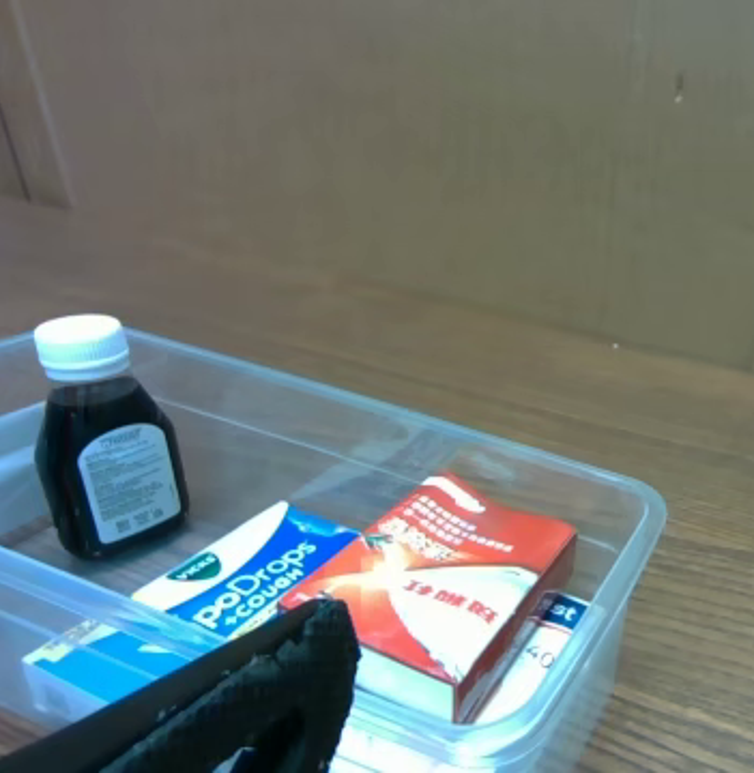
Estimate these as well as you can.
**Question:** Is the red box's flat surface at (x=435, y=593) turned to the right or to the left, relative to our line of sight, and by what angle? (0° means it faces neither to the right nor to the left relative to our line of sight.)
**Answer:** 0°

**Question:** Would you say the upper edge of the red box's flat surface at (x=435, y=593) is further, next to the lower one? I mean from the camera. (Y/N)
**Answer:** Y

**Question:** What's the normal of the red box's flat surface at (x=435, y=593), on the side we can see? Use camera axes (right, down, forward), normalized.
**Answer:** [0.00, -0.87, -0.49]

